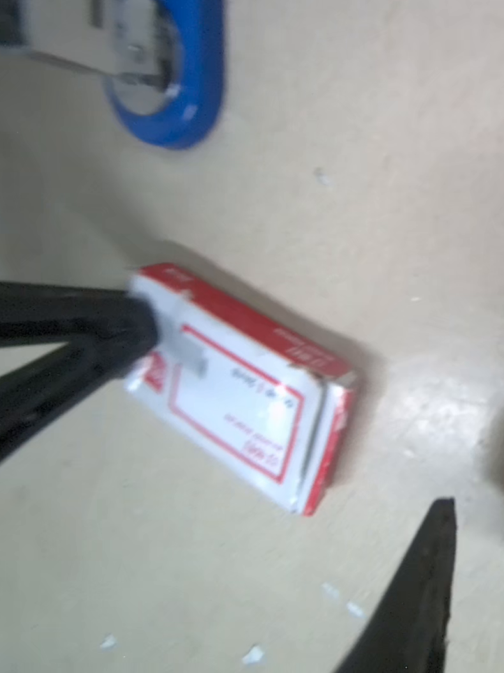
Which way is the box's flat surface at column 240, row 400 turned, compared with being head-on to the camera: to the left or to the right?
to the left
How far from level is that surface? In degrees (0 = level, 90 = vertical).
3 deg
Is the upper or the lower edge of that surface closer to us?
the upper edge
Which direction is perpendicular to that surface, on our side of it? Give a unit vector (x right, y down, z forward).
(-0.74, 0.18, -0.65)
